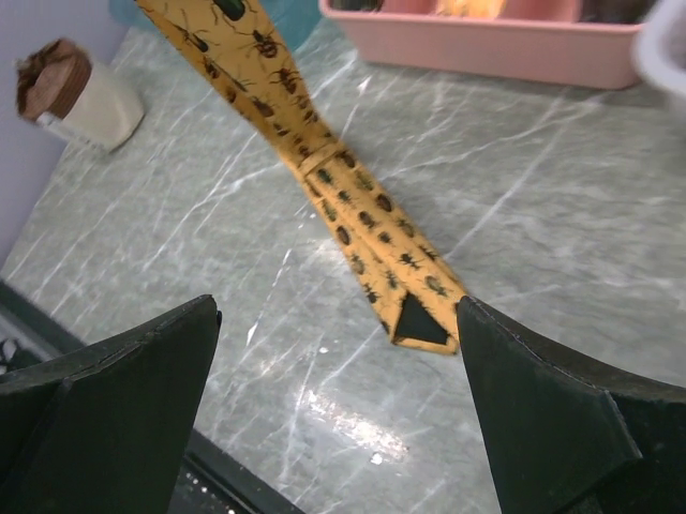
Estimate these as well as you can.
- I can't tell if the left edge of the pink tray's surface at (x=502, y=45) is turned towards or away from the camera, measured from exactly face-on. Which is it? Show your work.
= Normal (right, down, forward): x=-0.36, y=0.93, z=-0.01
Result: away
